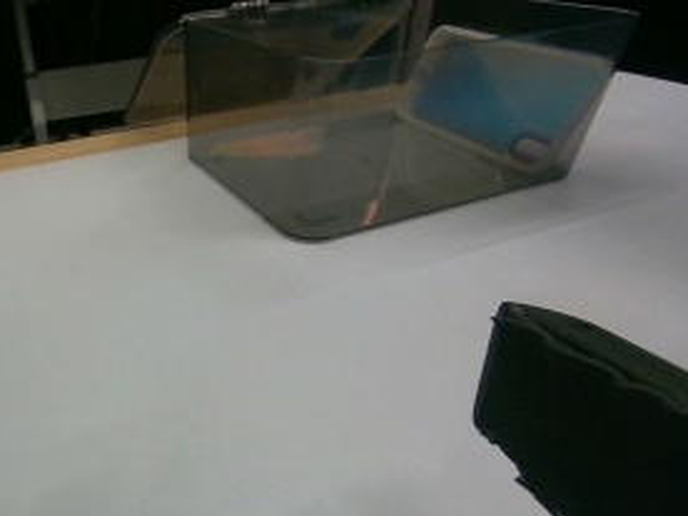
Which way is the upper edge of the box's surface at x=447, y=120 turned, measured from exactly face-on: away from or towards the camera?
Towards the camera.

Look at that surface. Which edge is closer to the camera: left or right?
The left edge.

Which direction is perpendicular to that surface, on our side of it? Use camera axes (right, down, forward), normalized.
[0.60, 0.50, -0.63]

